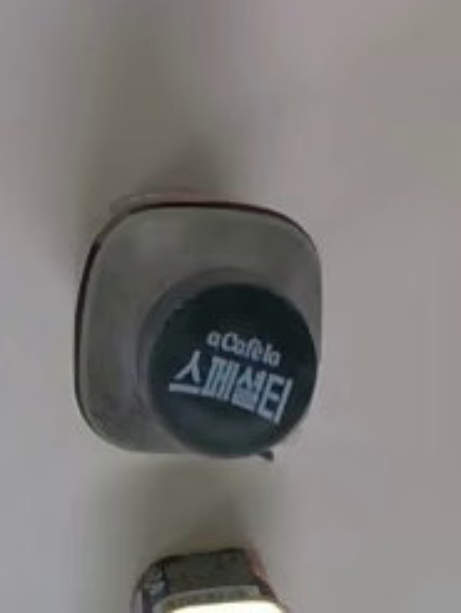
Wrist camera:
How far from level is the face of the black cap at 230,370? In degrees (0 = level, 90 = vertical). 1°
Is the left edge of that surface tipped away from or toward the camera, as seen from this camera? Toward
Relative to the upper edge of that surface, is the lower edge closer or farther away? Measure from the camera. Farther away
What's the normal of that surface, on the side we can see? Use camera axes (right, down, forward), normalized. (0.16, 0.17, -0.97)
